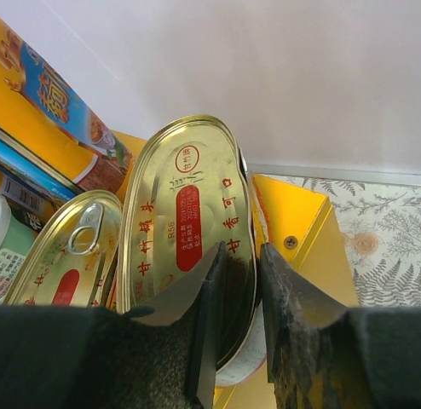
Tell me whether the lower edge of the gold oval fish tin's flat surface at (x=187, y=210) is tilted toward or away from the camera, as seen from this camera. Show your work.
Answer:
Normal (right, down, forward): x=-0.45, y=-0.46, z=-0.76
Result: Toward.
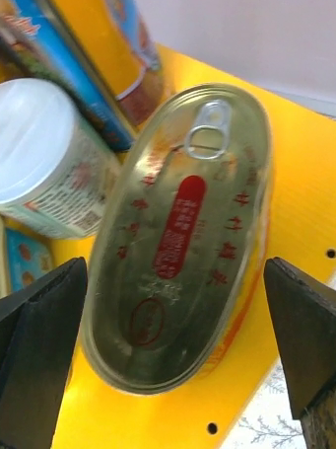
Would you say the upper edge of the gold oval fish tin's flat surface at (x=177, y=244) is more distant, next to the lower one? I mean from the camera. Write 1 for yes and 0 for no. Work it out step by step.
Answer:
Normal (right, down, forward): x=-0.32, y=-0.31, z=-0.90
Result: 1
